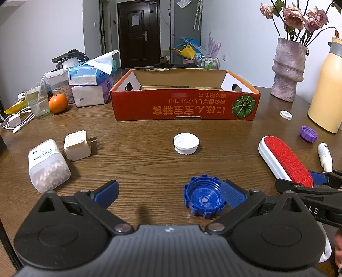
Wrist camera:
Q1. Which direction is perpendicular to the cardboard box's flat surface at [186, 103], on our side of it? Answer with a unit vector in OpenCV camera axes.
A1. (0.03, 0.63, -0.78)

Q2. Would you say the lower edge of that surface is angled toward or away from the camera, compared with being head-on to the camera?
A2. Away from the camera

